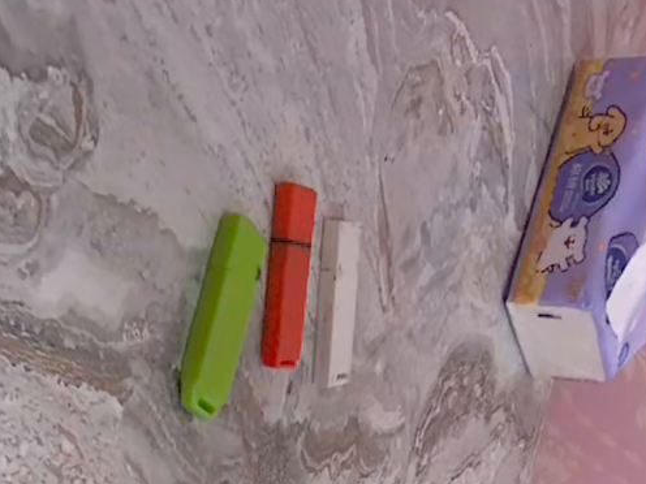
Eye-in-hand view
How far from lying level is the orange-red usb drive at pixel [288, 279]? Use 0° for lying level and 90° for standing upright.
0 degrees

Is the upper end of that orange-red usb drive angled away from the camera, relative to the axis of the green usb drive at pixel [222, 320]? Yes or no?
No

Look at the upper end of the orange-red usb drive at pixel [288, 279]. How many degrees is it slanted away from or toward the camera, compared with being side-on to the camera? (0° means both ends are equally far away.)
3 degrees away

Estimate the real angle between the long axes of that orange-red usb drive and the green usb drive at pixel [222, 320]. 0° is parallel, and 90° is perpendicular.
20 degrees

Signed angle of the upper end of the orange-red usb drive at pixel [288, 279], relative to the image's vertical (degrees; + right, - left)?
6

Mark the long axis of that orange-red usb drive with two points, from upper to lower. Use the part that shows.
[299, 183] and [279, 368]

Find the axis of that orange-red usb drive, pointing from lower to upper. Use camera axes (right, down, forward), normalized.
x=0.13, y=-0.99, z=0.09

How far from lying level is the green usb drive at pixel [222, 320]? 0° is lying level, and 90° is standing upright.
1 degree

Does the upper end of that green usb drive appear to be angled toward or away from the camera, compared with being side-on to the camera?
Away

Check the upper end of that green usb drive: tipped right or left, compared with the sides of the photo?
Right

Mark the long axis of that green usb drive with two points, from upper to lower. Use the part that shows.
[248, 218] and [198, 415]

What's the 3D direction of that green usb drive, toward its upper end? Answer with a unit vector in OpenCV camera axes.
x=0.27, y=-0.88, z=0.38

